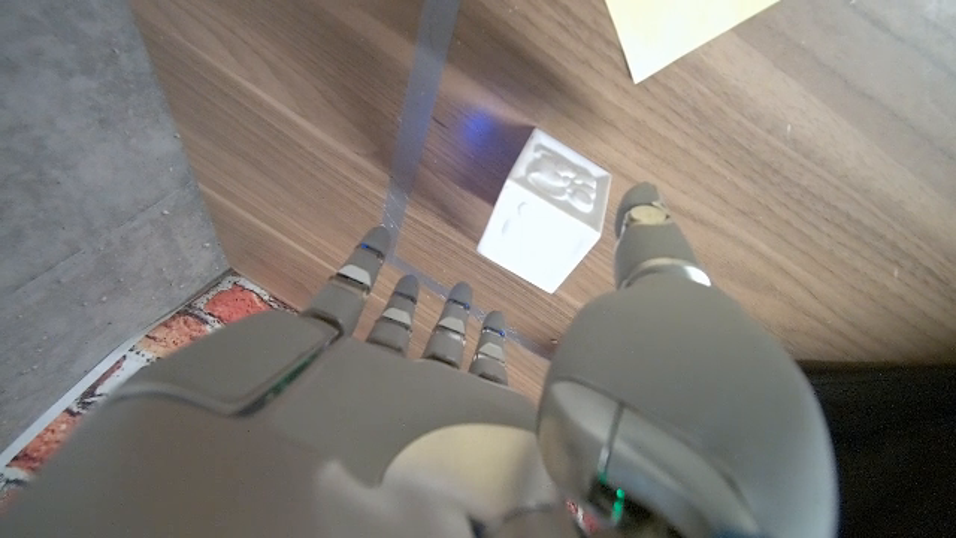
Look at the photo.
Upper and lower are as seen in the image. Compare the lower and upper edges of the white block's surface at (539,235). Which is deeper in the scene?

lower

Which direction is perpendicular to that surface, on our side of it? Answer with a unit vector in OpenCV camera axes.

x=-0.36, y=0.68, z=-0.64

